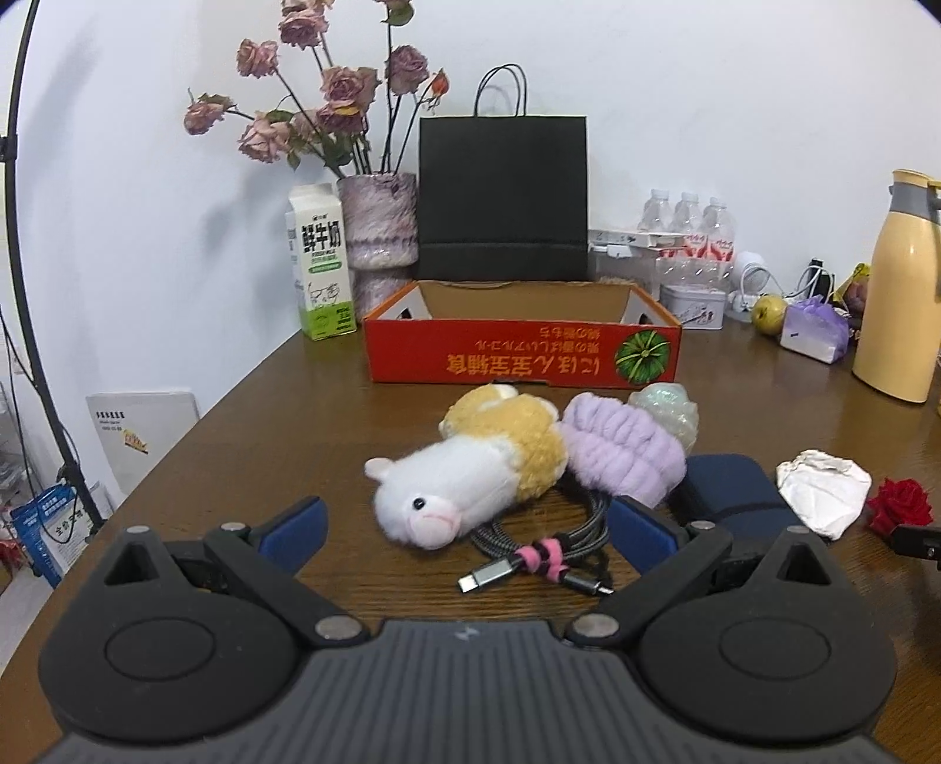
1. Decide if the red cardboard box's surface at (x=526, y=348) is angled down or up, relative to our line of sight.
down
